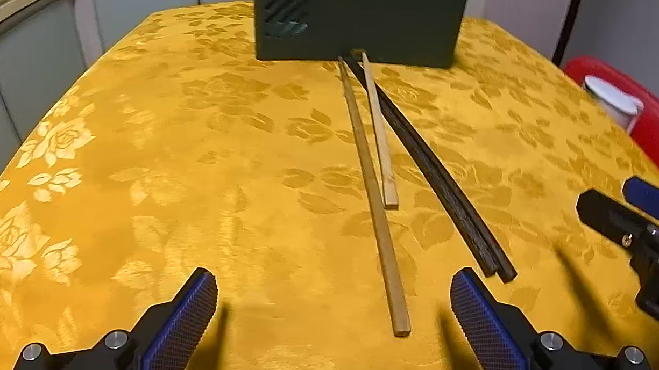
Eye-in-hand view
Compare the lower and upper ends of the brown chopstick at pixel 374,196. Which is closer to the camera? the lower end
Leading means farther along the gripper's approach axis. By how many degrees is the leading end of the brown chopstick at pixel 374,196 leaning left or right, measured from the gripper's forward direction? left by 4 degrees
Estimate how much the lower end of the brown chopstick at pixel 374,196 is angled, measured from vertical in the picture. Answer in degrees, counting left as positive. -13
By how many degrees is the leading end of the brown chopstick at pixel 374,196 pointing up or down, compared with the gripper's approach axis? up by 28 degrees
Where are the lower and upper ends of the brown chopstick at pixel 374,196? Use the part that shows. 404,336 and 339,58
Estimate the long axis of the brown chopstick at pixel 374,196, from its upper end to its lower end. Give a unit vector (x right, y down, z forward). [0.07, 0.68, -0.73]
